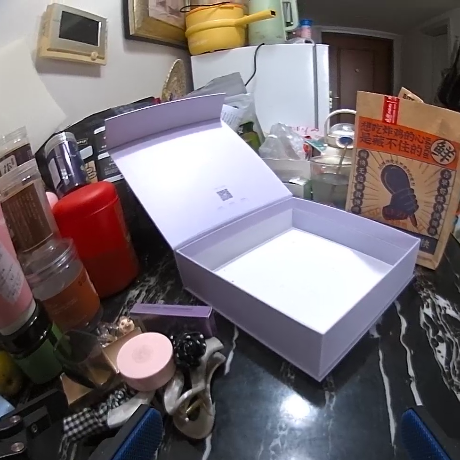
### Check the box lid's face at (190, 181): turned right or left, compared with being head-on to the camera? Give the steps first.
Normal (right, down, forward): (0.25, -0.55, -0.80)
Result: Right

